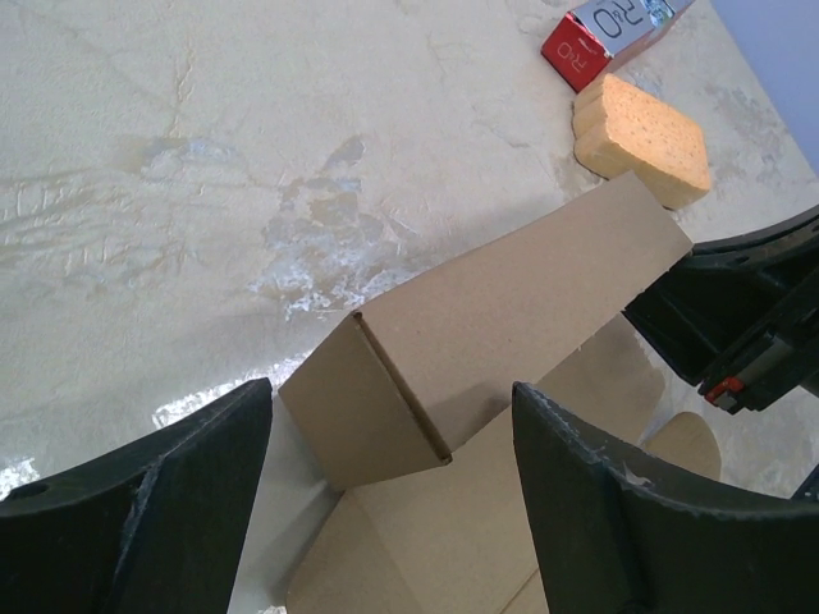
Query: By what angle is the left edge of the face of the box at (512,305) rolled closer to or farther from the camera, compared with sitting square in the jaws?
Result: Closer by 24 degrees
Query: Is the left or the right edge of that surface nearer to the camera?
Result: Left
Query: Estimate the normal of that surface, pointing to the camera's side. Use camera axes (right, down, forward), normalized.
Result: [0.41, -0.42, -0.81]
